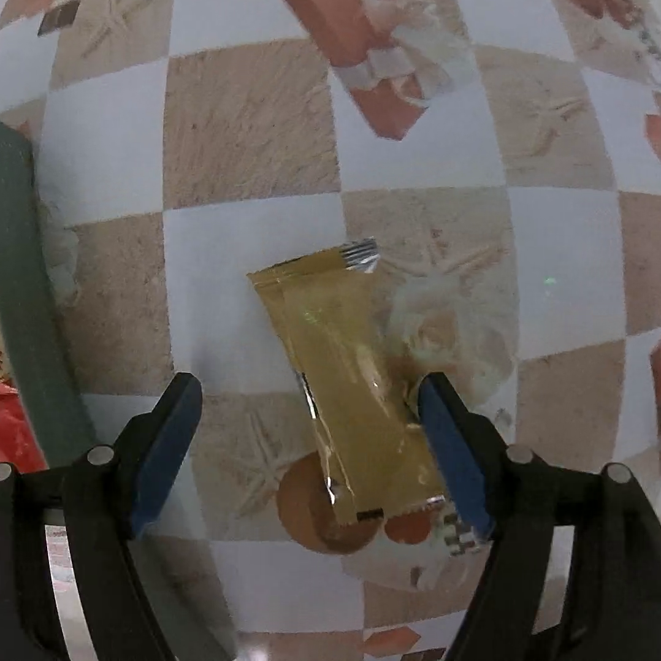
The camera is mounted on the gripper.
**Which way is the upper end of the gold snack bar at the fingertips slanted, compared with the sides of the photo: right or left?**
left

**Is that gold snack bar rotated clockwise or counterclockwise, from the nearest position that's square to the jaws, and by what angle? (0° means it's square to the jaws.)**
22° counterclockwise

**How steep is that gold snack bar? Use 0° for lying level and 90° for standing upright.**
3°

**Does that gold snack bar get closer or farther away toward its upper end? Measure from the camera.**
closer

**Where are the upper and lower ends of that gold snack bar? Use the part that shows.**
x=299, y=255 and x=399, y=518

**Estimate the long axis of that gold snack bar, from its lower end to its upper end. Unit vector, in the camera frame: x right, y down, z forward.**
[-0.35, -0.93, -0.09]

